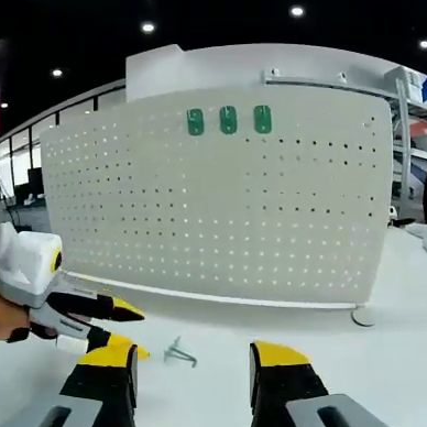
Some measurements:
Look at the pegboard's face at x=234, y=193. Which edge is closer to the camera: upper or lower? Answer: The upper edge
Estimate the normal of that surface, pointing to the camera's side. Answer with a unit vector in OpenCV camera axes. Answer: [-0.22, 0.23, -0.95]
